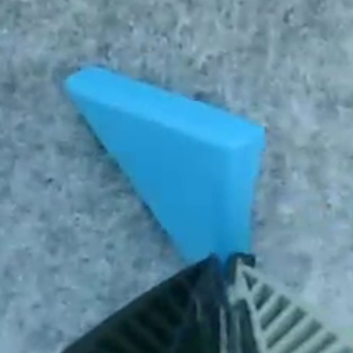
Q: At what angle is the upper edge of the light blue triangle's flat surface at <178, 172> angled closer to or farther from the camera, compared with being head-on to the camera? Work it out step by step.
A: Normal (right, down, forward): (-0.51, 0.39, -0.77)
Result: 27 deg closer to the camera
